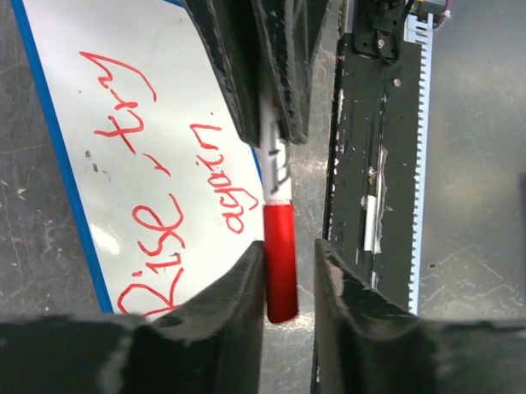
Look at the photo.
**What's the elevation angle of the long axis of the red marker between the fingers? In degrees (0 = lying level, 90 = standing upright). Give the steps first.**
Ends: upper 267,72; lower 285,322
Axis, lower to upper (right, down, forward): (-0.08, -1.00, -0.06)
Up: (0.15, -0.09, -0.98)
Result: 8 degrees

